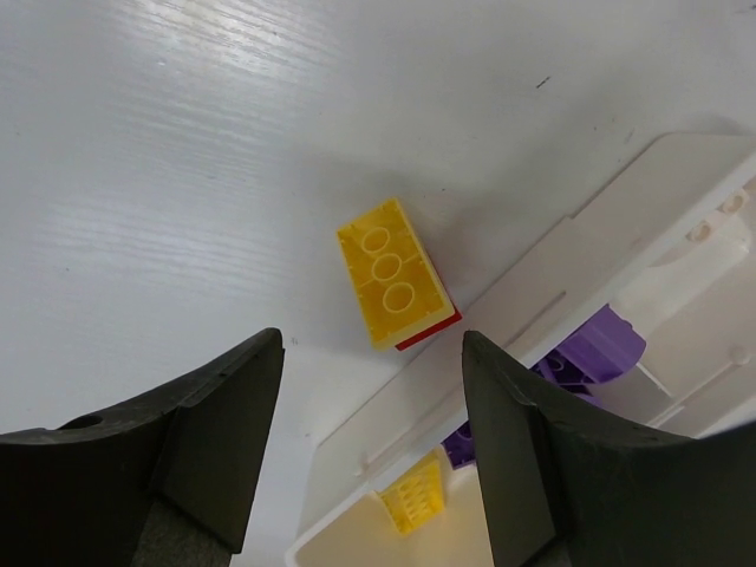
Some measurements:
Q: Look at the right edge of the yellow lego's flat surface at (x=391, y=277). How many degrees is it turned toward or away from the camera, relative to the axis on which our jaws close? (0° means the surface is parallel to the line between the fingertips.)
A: Toward by 22 degrees.
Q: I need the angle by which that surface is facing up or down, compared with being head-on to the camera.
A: Up by 33 degrees.
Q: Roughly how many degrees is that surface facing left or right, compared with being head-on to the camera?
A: Left by 26 degrees.
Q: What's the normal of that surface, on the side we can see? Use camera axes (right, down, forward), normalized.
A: (-0.39, -0.50, -0.77)
